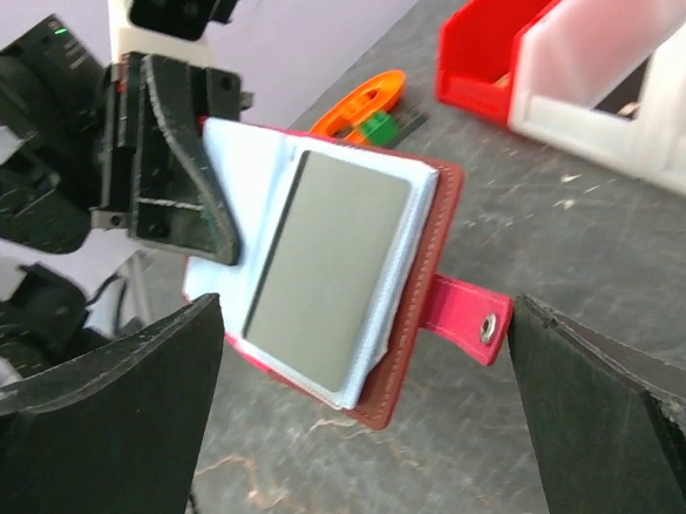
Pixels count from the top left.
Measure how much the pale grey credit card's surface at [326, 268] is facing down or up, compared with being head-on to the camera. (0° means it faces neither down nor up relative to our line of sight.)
Up by 5 degrees
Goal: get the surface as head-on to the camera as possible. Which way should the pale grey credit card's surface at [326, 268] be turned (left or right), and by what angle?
Turn it right by 36 degrees
